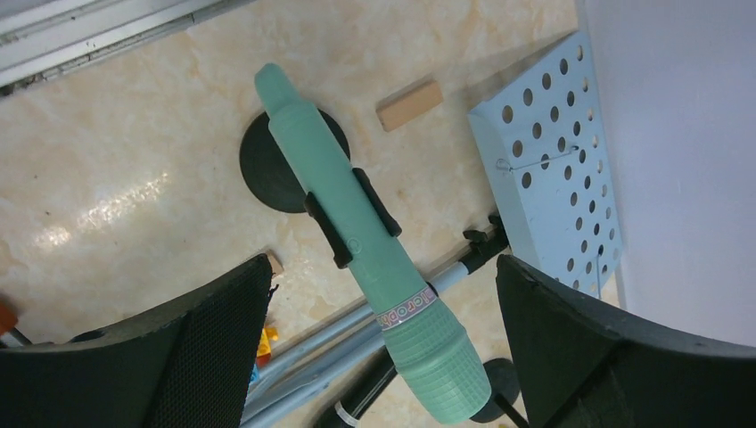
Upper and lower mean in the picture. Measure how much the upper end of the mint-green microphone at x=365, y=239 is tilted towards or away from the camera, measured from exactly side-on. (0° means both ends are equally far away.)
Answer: 8° away
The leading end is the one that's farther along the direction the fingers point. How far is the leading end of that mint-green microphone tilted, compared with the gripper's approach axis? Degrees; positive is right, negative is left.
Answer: -35
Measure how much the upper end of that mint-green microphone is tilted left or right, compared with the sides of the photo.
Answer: 30° left
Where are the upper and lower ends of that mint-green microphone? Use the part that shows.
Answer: x=264, y=66 and x=470, y=416
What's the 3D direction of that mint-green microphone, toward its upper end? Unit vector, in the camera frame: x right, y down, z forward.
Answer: x=-0.51, y=-0.85, z=0.15
